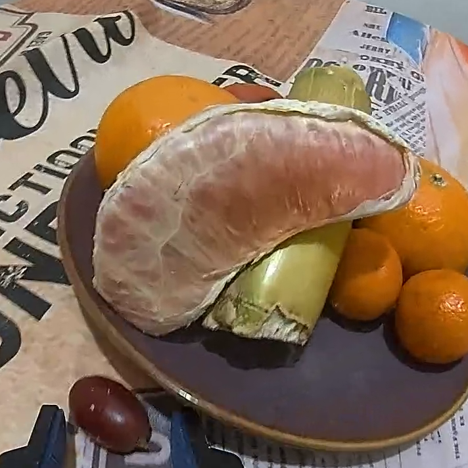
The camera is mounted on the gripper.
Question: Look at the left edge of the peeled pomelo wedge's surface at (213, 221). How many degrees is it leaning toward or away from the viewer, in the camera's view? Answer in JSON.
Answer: {"direction": "toward", "degrees": 4}

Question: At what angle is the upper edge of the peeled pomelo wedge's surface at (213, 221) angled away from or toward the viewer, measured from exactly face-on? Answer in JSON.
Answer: {"direction": "toward", "degrees": 10}

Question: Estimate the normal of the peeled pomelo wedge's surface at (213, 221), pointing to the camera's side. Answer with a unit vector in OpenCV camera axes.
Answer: [0.12, 0.19, -0.97]

